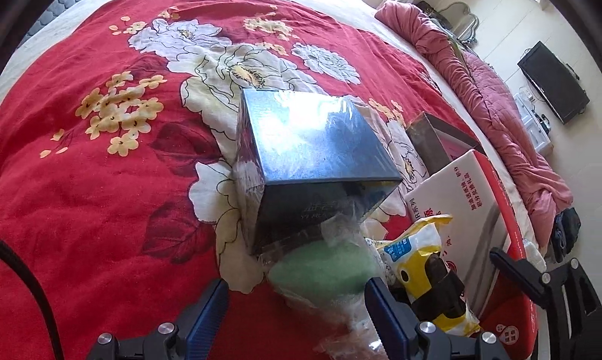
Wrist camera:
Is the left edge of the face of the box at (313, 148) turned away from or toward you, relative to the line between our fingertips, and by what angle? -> toward by 15°
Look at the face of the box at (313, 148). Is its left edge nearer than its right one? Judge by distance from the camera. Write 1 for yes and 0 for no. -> 1
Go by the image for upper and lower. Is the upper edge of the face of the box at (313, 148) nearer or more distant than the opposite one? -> more distant
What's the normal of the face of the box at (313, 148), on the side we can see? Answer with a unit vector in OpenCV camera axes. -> (0.28, -0.60, -0.75)
